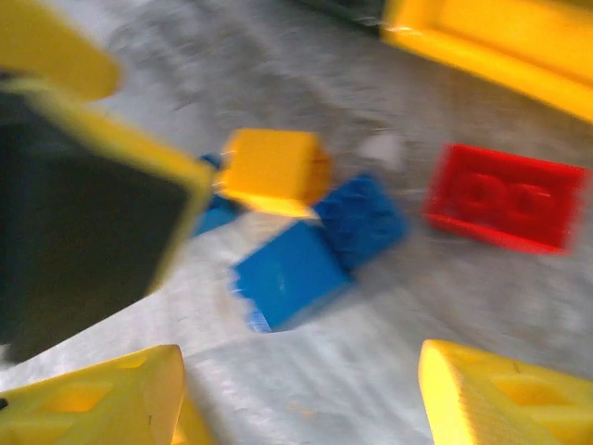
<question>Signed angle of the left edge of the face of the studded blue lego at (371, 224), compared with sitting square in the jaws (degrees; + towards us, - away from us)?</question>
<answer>-12</answer>
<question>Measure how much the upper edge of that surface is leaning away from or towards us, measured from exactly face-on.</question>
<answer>8 degrees away from us</answer>
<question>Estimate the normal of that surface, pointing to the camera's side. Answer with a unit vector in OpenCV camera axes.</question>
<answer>x=-0.21, y=-0.15, z=-0.97</answer>
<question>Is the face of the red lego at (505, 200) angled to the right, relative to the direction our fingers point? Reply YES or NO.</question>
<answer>NO</answer>
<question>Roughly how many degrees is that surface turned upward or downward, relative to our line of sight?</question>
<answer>16 degrees upward</answer>
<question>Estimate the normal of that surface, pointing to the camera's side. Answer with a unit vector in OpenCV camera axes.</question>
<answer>x=-0.32, y=-0.22, z=-0.92</answer>
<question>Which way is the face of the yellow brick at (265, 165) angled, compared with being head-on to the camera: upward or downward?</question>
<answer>upward</answer>
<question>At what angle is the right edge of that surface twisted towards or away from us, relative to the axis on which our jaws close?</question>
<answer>19 degrees towards us</answer>
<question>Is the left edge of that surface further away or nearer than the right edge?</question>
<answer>further away</answer>
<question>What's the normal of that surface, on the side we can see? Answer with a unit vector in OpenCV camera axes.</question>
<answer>x=-0.34, y=-0.24, z=-0.91</answer>
